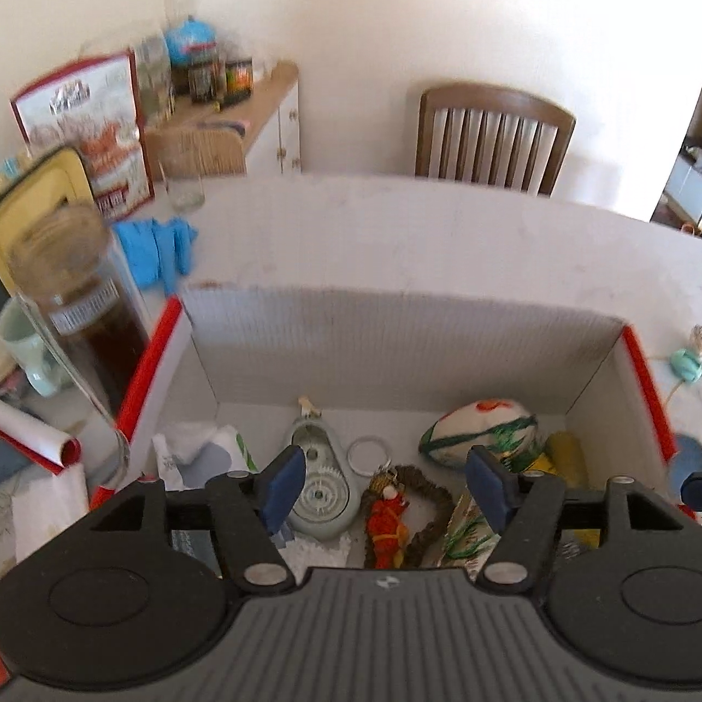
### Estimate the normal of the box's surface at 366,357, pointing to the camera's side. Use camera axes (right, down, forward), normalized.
(-0.07, 0.72, -0.70)

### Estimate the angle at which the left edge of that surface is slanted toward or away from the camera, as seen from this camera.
3° away from the camera

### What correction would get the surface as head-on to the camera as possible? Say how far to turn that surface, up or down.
Turn it 47° up

